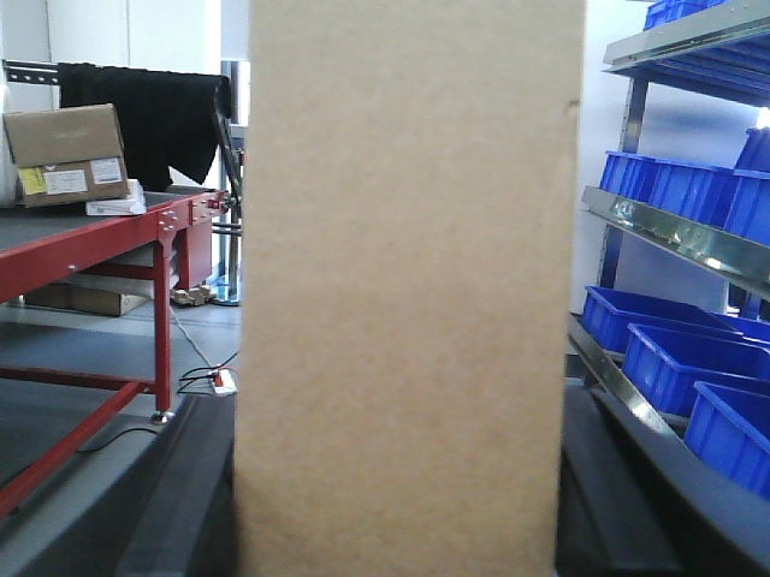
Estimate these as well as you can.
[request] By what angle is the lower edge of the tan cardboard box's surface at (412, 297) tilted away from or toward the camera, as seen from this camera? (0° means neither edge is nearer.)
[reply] away by 5°
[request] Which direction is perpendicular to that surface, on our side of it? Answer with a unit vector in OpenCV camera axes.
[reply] [-0.01, 0.08, -1.00]
